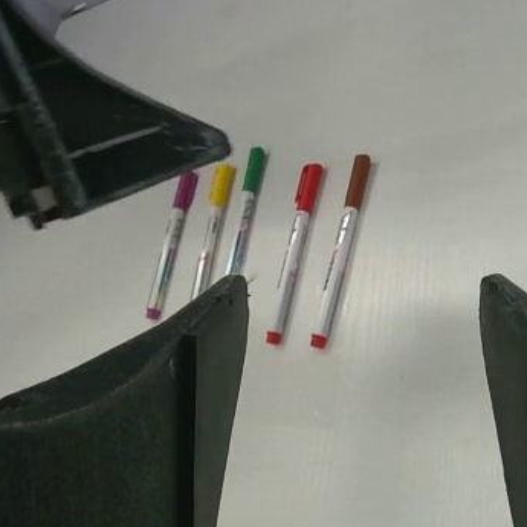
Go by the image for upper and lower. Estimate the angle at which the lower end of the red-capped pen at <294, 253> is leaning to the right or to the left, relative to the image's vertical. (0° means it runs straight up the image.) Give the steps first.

Ends: lower <275, 344>; upper <313, 163>
Result: To the left by 12 deg.

